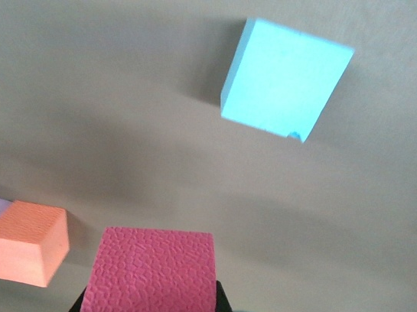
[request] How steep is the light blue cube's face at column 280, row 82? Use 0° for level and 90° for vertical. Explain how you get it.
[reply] Normal (right, down, forward): (-0.03, 0.40, -0.92)
Up: (-0.03, 0.42, -0.91)
Result: 1 degree
